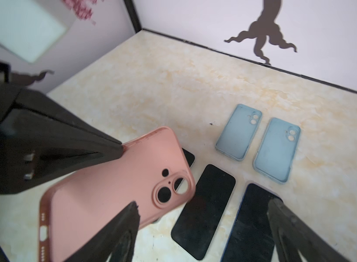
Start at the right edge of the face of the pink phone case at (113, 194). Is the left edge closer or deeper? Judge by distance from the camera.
Deeper
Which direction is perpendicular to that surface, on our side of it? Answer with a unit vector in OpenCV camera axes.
(-0.26, -0.30, -0.92)
